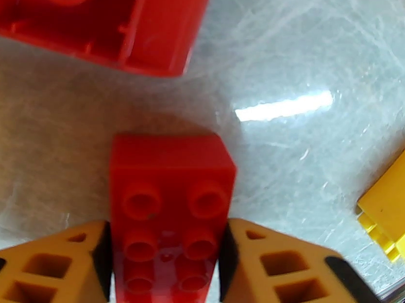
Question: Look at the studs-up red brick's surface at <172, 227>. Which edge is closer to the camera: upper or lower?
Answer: The upper edge.

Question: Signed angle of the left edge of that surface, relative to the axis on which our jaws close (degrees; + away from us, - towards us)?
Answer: -1

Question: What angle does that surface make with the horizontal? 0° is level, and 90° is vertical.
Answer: 5°.

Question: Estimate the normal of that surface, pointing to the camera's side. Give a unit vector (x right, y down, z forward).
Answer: (0.20, 0.40, -0.90)

